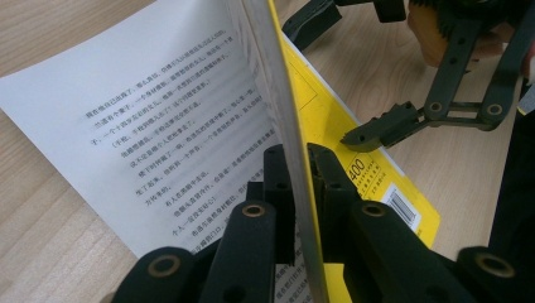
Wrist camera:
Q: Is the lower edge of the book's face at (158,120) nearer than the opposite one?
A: yep
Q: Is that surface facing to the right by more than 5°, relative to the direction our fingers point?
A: yep
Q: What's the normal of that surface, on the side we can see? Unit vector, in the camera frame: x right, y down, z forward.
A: x=0.25, y=-0.28, z=-0.93
